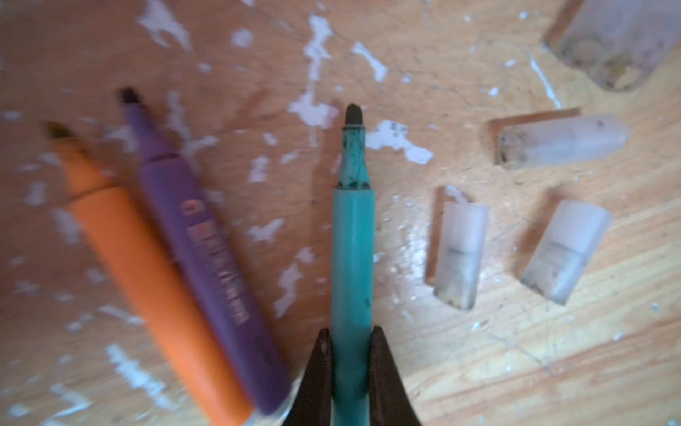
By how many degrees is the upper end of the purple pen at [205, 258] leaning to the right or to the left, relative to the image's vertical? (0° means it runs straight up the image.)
to the left by 25°
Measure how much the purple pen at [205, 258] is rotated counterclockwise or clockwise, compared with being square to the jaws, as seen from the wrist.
counterclockwise by 23°
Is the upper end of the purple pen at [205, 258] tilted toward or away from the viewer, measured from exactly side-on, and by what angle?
toward the viewer by 6°
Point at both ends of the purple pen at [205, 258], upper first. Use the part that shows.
[125, 88] and [279, 414]
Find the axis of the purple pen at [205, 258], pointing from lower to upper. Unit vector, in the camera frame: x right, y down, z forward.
(-0.38, -0.91, -0.14)
